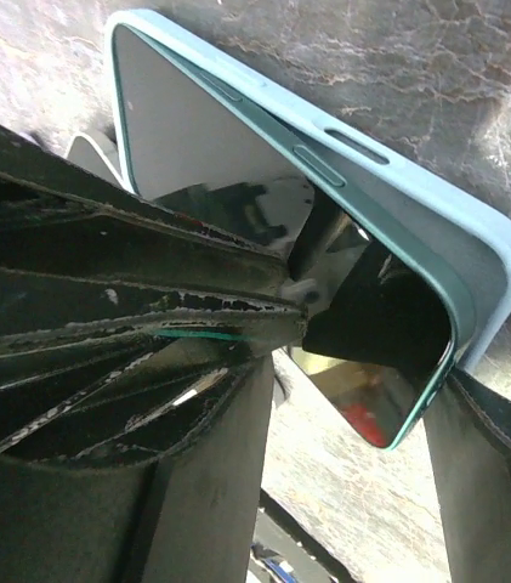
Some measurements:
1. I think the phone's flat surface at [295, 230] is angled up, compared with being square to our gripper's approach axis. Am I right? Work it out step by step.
Normal (right, down, forward): (-0.76, 0.39, -0.51)
Fingers: (0.13, -0.76, 0.64)
Result: yep
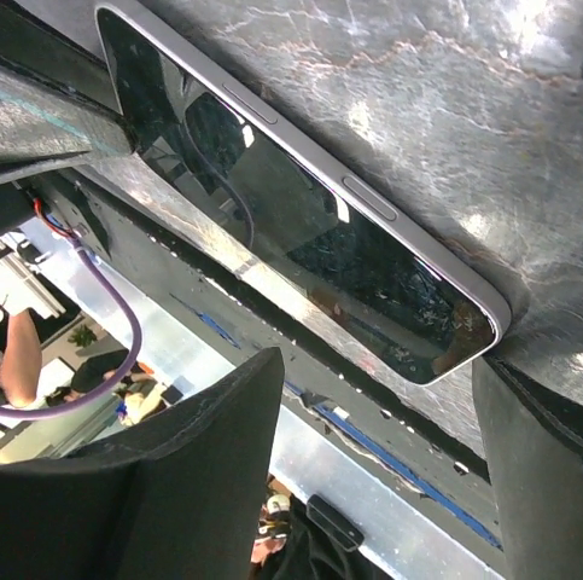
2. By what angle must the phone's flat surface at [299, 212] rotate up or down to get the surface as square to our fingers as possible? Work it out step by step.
Normal (right, down, forward): (-0.66, 0.64, -0.38)
Fingers: (0.12, -0.76, 0.64)
Result: turn it up by 3 degrees
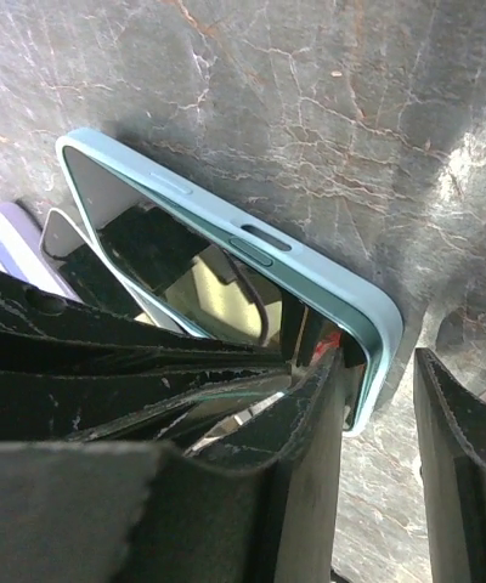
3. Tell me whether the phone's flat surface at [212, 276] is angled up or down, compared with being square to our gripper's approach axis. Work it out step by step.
Normal (right, down, forward): (-0.70, 0.54, -0.47)
Fingers: (0.18, -0.76, 0.62)
Result: up
